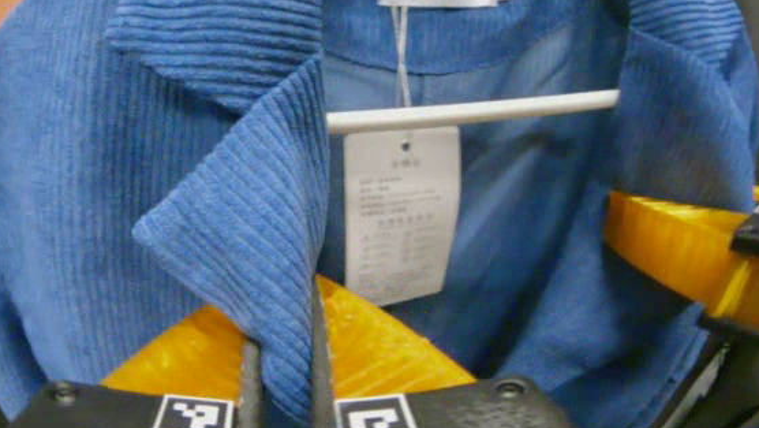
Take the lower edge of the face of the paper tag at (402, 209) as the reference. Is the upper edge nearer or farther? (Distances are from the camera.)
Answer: Nearer
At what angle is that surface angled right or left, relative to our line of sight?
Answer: Right by 19 deg
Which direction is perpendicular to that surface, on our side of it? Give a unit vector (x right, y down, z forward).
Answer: (0.25, 0.34, -0.91)
